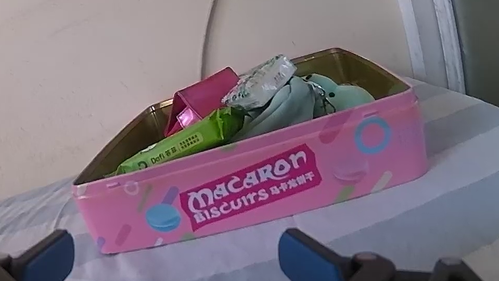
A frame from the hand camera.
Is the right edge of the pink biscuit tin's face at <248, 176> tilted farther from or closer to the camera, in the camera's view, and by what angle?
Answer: Closer by 1 degree
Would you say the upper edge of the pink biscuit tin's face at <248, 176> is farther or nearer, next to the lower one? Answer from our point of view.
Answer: Nearer
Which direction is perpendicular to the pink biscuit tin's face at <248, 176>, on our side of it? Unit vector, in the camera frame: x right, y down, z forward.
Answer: [-0.02, 0.35, -0.94]
